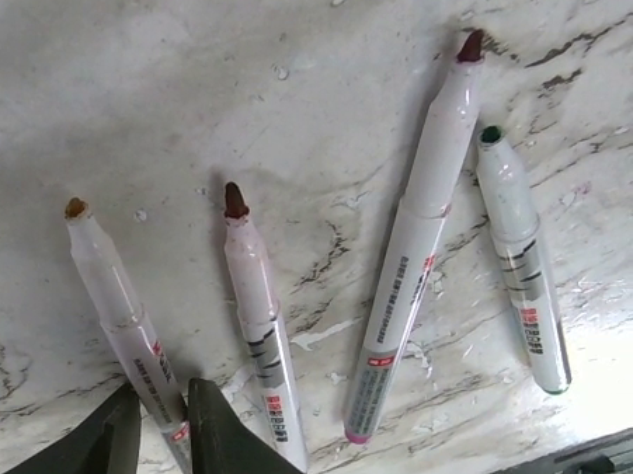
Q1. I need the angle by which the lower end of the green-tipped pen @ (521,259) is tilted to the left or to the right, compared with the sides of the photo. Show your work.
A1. Ends: lower (555,394); upper (487,126)
Result: To the right by 14 degrees.

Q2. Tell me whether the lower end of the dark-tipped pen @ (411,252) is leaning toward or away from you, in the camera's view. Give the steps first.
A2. Ends: lower (353,442); upper (478,31)
Axis, upper to lower (right, down, forward): x=-0.08, y=0.75, z=0.66
Result: Away from me.

